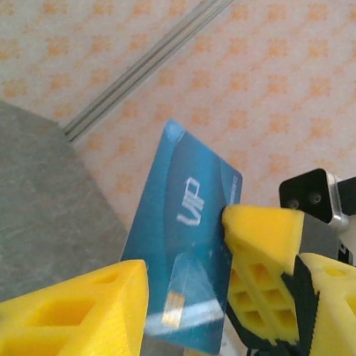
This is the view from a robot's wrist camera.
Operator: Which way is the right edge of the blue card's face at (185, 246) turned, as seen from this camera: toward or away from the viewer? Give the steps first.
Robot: Normal (right, down, forward): [0.66, -0.29, -0.69]
Result: away from the viewer
